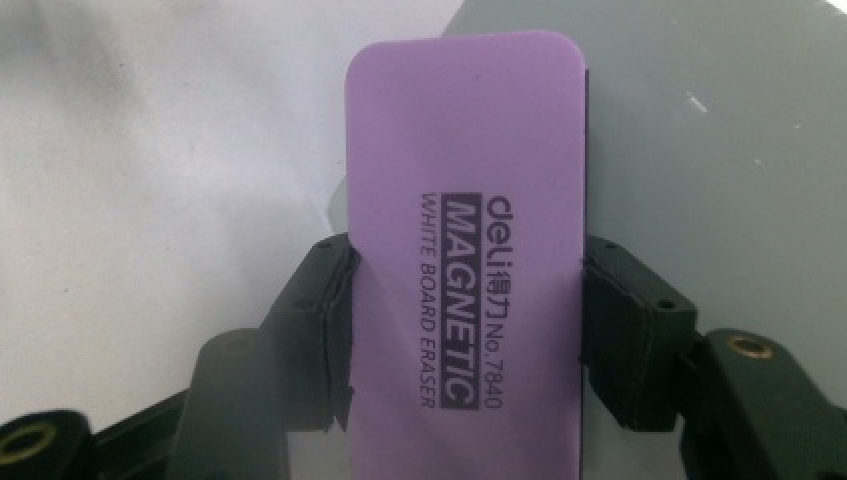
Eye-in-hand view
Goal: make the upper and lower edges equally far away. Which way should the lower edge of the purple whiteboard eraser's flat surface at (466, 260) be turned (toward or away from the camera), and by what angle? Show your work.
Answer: Normal (right, down, forward): [-0.15, 0.05, -0.99]
Result: turn it toward the camera by 6 degrees
